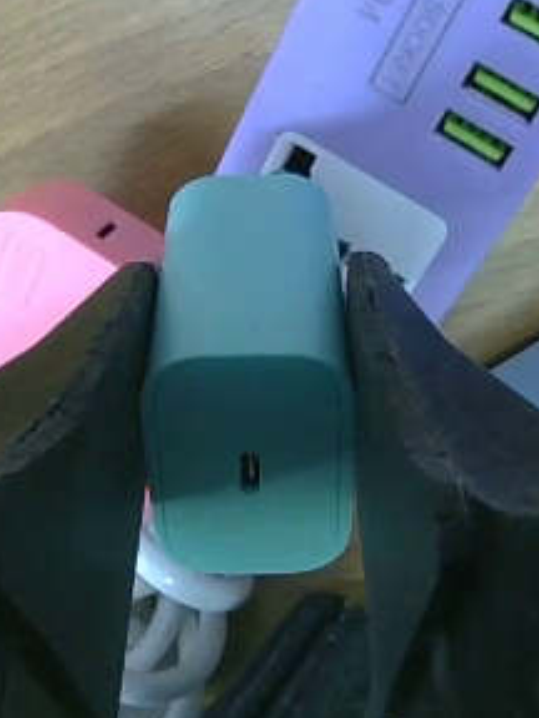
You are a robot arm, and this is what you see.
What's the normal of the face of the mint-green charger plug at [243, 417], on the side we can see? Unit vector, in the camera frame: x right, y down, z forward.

x=-0.02, y=0.59, z=-0.81

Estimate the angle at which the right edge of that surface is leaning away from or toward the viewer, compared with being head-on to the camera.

toward the viewer by 3°

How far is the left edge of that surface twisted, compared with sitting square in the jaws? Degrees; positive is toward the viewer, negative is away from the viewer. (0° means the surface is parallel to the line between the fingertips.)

0

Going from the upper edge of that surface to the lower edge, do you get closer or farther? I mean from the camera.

farther

